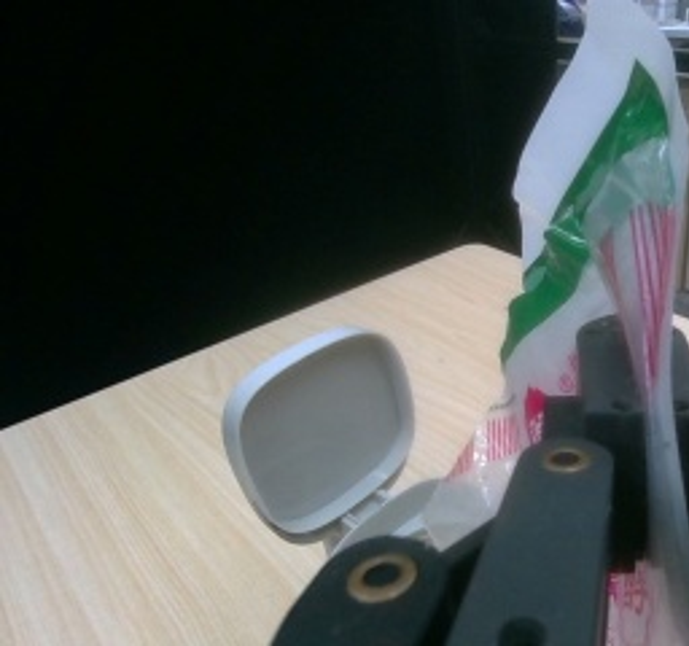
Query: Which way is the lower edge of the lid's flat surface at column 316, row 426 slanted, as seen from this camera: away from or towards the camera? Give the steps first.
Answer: Normal (right, down, forward): [0.63, 0.27, -0.72]
Result: Away from the camera
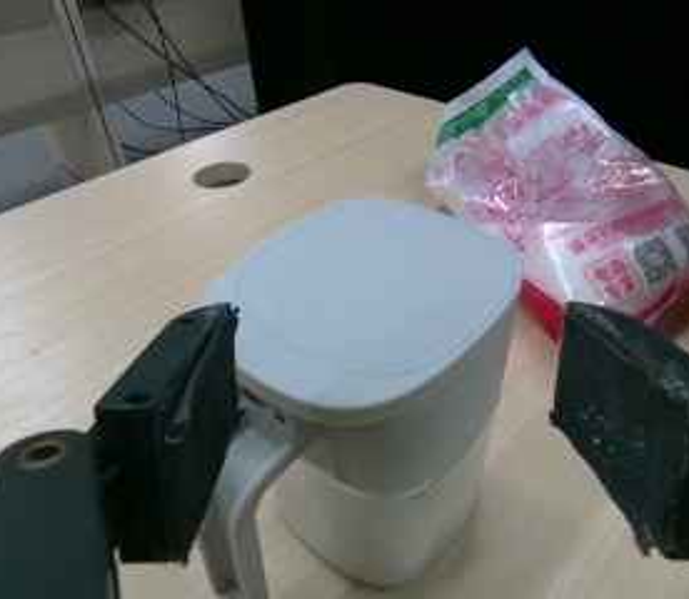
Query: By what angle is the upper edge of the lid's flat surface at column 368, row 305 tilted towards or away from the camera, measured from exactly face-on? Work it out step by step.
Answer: Normal (right, down, forward): [-0.06, -0.75, -0.65]
Result: 48° away from the camera
